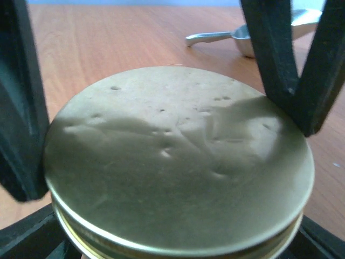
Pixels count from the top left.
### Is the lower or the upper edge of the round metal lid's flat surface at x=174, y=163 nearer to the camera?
The lower edge

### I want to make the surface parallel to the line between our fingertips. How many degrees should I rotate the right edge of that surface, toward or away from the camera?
Turn it 3° toward the camera

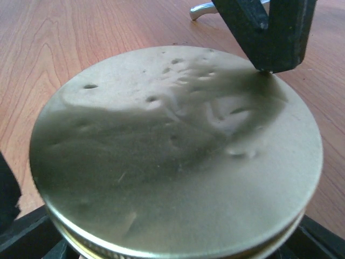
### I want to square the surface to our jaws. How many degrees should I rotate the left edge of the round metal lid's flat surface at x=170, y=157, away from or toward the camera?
Turn it 2° toward the camera

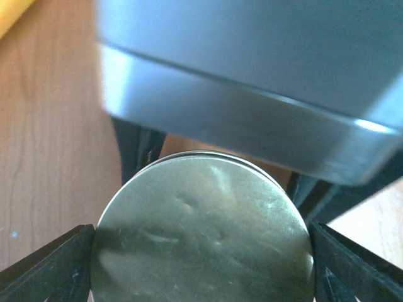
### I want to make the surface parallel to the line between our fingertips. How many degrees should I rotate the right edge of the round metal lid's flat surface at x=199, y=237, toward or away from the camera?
Turn it 2° away from the camera

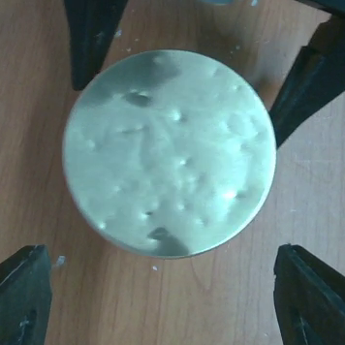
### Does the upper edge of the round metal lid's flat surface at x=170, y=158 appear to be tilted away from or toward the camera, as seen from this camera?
Away from the camera

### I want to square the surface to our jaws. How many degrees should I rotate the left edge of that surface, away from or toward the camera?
Turn it 3° away from the camera

